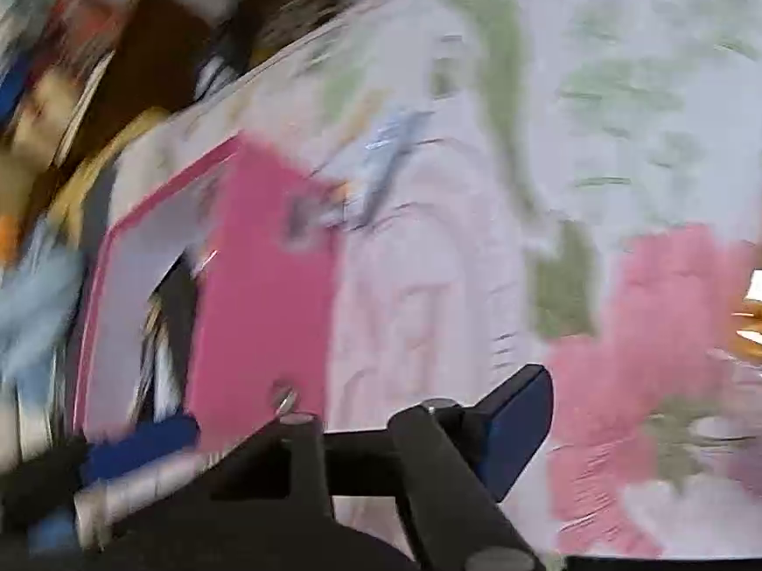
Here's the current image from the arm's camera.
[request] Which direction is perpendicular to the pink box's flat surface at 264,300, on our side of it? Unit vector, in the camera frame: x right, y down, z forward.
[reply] [0.68, -0.20, -0.71]
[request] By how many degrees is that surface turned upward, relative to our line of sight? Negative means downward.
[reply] 12
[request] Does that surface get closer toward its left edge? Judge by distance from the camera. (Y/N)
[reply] Y
